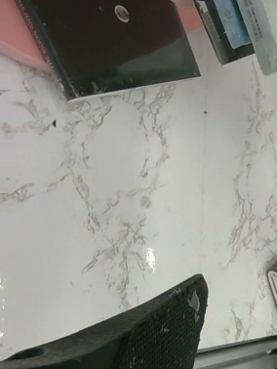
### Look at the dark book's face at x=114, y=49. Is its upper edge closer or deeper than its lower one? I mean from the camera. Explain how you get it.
Normal (right, down, forward): (0.54, -0.14, -0.83)
Result: deeper

